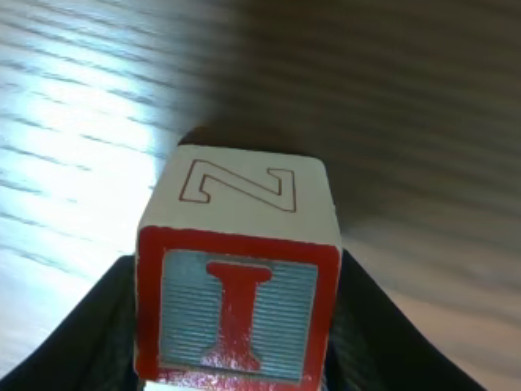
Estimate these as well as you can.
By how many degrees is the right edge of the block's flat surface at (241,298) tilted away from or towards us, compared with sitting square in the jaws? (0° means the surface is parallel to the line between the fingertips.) 3° towards us
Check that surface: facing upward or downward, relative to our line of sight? Downward
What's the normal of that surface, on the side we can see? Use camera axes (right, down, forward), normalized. x=0.02, y=0.41, z=-0.91
